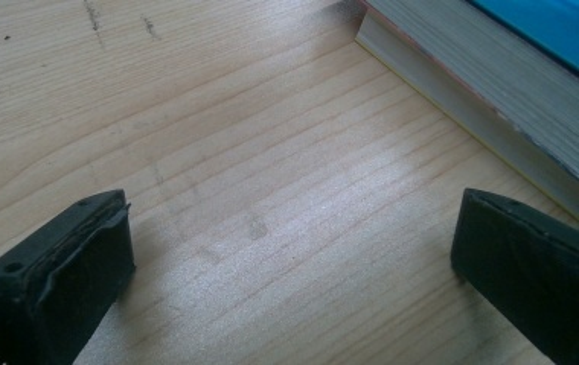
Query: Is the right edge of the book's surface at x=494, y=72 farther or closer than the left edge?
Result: closer
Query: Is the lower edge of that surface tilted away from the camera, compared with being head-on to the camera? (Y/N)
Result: Y
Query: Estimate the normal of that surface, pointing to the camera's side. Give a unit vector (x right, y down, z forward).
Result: (-0.80, 0.45, -0.39)
